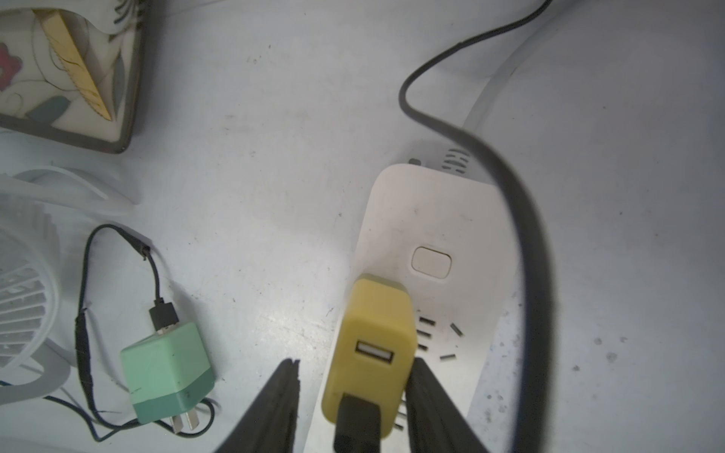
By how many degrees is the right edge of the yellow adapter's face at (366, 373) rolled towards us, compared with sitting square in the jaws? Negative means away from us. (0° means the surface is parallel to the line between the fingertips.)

6

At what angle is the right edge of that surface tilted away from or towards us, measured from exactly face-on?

5 deg towards us

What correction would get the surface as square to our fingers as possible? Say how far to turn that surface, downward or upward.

Turn it 27 deg downward

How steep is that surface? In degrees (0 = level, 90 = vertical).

4 deg

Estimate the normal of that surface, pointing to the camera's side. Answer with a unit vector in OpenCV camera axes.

x=-0.08, y=-0.01, z=-1.00

